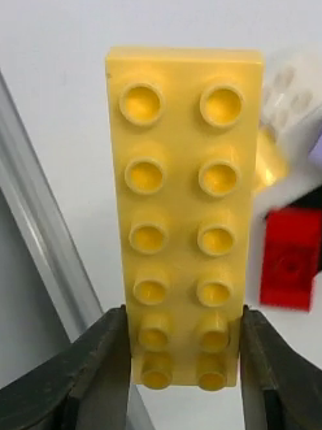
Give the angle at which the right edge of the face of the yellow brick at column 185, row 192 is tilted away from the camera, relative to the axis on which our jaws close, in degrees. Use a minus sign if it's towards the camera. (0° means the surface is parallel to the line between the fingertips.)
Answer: -3
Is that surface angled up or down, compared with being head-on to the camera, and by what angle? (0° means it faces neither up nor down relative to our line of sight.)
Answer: 26 deg down
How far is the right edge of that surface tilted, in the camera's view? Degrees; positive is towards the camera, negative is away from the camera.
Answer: 5
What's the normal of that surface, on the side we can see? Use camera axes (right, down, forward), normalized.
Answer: [-0.12, 0.48, -0.87]
